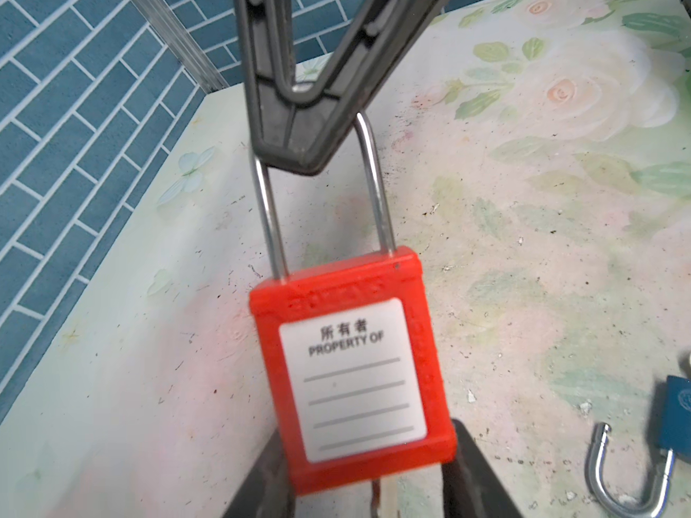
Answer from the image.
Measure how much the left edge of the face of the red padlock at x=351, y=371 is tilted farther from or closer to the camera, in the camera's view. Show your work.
Normal (right, down, forward): [-0.09, 0.04, -1.00]
Result: Farther from the camera by 4 degrees.
